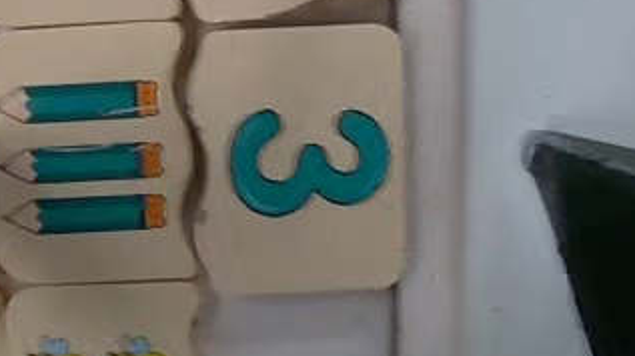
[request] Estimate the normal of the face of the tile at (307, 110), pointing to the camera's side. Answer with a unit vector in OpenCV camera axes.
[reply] x=0.13, y=0.24, z=-0.96
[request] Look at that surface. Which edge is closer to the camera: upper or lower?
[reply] Upper.
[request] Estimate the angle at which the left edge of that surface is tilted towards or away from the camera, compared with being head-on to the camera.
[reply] 7 degrees towards.
